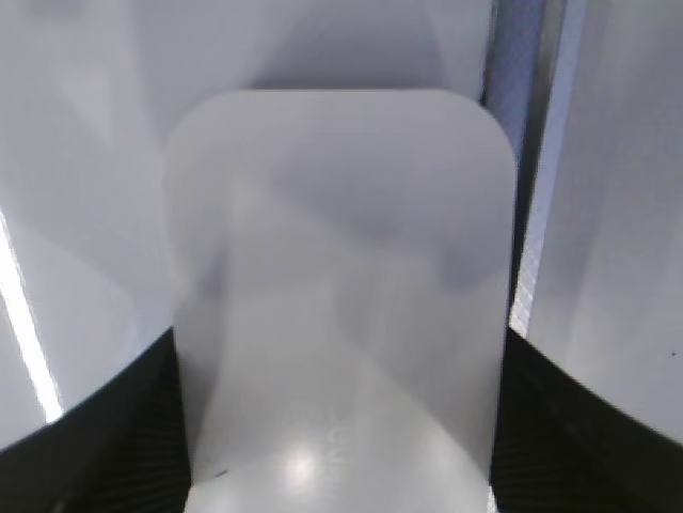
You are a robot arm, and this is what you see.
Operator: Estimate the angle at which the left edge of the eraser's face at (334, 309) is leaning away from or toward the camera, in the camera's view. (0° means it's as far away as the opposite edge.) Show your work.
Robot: Normal (right, down, forward): [0.00, 0.21, -0.98]
Result: 1° away from the camera
